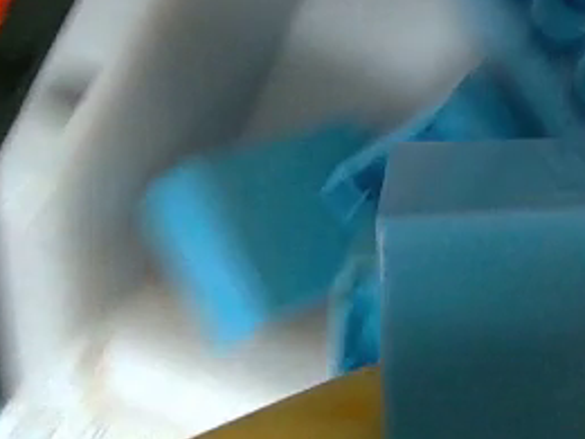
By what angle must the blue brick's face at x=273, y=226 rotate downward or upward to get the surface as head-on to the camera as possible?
turn it 21 degrees downward
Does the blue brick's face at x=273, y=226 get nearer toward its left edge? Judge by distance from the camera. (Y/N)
Y
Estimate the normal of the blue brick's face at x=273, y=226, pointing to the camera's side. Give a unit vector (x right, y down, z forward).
x=0.52, y=-0.31, z=-0.80
